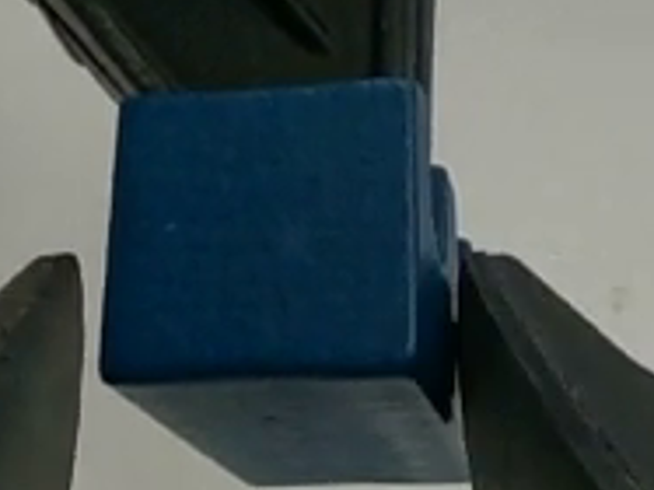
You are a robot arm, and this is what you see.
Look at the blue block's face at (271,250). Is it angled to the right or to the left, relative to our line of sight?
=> left
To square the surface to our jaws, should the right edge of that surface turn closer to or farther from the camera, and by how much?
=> turn it 10 degrees farther from the camera
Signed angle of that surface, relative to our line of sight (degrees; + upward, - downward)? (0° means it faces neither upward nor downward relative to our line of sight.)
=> 23
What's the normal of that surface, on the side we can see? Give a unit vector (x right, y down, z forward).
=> x=-0.15, y=-0.38, z=-0.91
